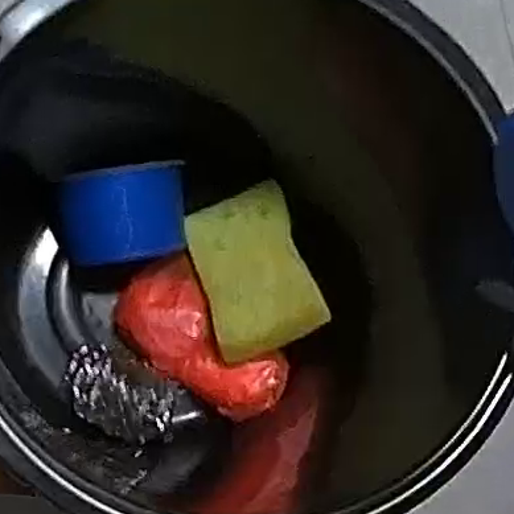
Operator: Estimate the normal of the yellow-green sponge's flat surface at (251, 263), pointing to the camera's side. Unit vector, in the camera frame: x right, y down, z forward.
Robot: (0.05, -0.33, -0.94)
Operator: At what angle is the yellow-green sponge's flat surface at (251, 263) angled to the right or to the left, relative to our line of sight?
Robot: 3° right
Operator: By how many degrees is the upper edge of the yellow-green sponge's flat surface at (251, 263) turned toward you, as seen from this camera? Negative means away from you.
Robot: -19
